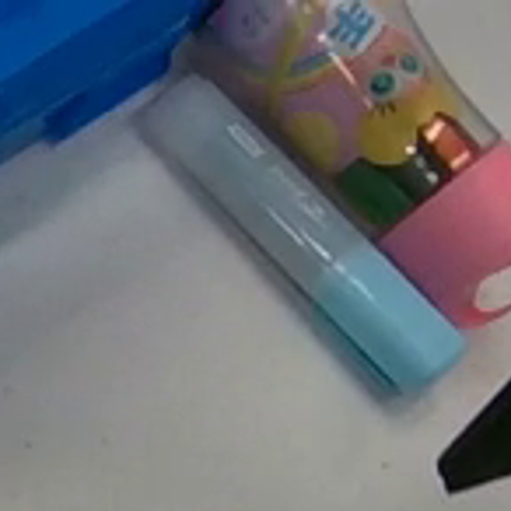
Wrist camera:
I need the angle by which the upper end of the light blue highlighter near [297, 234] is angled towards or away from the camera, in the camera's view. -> Away by 6 degrees
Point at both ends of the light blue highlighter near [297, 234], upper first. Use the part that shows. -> [160, 90] and [434, 379]
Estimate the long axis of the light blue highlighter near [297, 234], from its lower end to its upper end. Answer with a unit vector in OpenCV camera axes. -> (-0.68, -0.72, 0.11)
